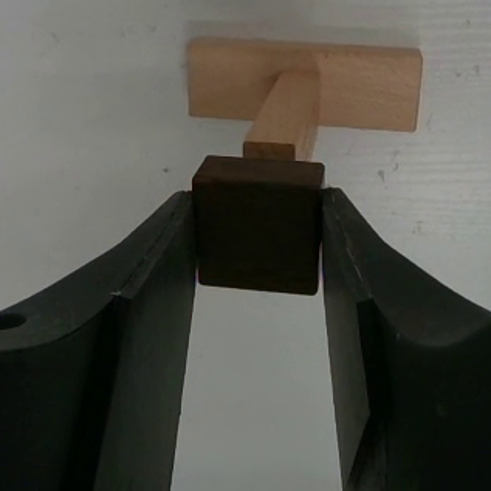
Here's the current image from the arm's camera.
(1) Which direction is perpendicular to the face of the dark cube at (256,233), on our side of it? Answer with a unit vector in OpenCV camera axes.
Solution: (-0.13, 0.52, -0.84)
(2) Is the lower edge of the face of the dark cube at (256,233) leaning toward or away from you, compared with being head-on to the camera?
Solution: Away.
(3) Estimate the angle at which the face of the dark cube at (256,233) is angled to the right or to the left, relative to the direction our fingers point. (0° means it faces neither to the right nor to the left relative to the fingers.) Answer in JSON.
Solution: {"direction": "left", "degrees": 5}
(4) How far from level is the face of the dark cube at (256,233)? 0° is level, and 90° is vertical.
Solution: 3 degrees.
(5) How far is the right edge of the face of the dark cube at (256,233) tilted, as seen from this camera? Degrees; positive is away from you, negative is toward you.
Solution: -8
